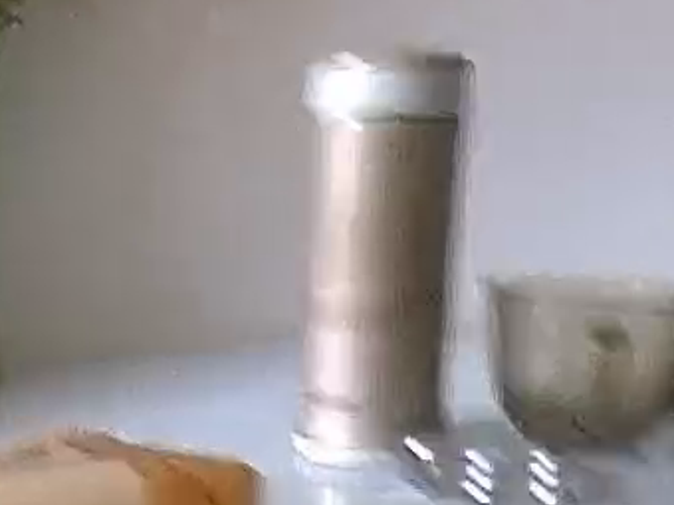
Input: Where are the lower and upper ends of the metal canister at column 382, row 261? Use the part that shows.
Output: column 371, row 475 and column 401, row 52
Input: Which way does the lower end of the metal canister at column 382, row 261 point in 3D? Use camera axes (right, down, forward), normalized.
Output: (-0.01, 1.00, 0.08)
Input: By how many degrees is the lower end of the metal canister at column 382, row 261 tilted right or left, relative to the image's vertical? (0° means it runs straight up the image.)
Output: Left by 4 deg
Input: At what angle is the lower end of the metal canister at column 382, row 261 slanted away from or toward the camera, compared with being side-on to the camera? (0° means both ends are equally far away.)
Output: Away from the camera by 5 deg
